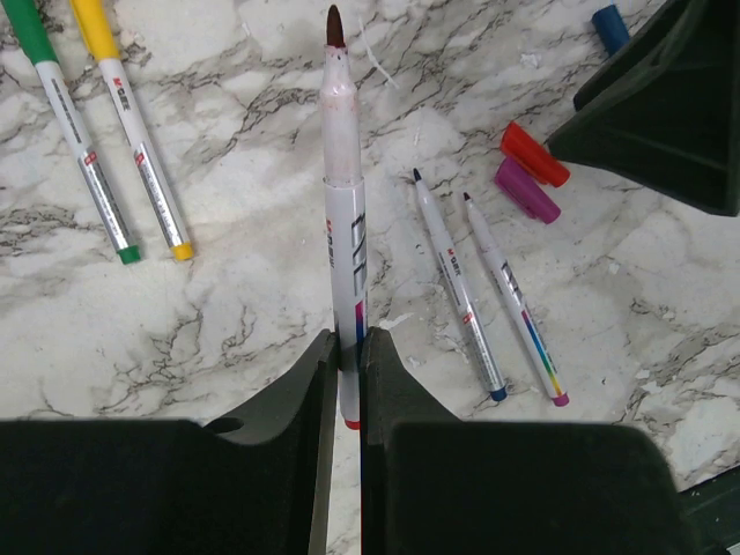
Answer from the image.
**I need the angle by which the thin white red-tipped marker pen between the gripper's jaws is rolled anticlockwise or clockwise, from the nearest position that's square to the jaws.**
0 deg

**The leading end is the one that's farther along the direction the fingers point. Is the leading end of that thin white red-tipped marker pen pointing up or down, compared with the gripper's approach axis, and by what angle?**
up by 75 deg

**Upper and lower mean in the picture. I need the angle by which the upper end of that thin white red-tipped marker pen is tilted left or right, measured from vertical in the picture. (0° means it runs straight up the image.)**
left by 3 deg

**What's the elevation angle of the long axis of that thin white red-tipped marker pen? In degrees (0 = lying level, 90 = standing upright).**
28 deg

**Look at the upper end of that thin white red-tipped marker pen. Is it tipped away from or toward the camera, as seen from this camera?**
toward the camera

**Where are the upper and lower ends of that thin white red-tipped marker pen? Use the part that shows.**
[335, 6] and [355, 429]

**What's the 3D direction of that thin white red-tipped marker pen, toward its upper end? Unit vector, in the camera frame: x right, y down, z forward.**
(-0.01, -0.82, -0.57)

